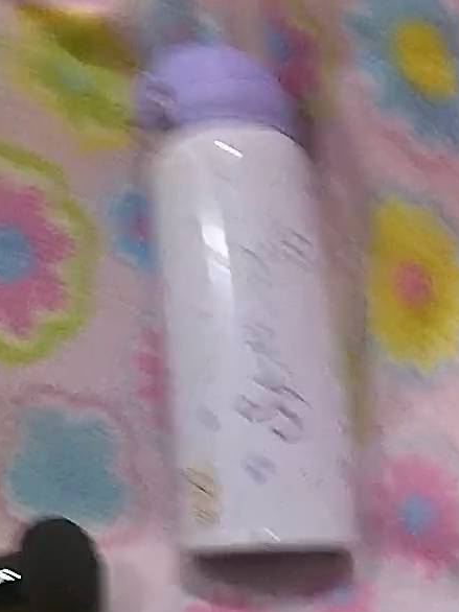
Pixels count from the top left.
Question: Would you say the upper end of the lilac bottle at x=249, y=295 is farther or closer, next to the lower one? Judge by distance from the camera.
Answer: farther

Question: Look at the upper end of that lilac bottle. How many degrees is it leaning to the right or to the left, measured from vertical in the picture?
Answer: to the left by 6 deg

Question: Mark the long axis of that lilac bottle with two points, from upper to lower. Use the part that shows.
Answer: x=211, y=42 and x=265, y=553

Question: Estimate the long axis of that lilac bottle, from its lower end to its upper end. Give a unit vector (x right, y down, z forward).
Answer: (-0.07, -0.93, 0.37)

